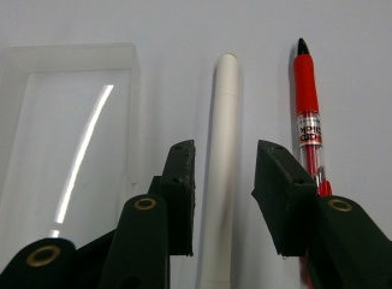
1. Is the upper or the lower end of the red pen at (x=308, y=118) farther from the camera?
upper
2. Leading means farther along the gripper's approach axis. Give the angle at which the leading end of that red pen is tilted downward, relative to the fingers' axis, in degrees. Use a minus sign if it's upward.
-51
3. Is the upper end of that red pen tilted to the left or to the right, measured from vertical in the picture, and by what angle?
left by 7 deg
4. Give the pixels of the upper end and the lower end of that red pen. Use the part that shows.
(x=299, y=39) and (x=317, y=196)
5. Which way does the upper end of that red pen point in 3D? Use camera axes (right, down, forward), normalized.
[0.06, -0.93, 0.36]
